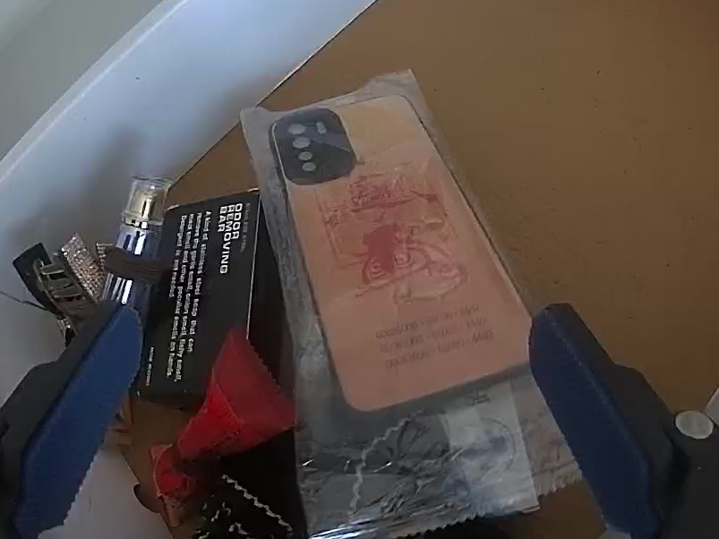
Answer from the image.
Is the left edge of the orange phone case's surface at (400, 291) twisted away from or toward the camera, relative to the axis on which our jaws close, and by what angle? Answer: 6 degrees away from the camera.
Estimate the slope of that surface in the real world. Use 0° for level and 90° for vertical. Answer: 15 degrees.
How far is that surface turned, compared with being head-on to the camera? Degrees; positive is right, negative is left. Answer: 0
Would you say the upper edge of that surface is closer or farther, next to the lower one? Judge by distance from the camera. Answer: Farther.
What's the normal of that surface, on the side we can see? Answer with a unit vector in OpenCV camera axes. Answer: [-0.06, -0.43, -0.90]
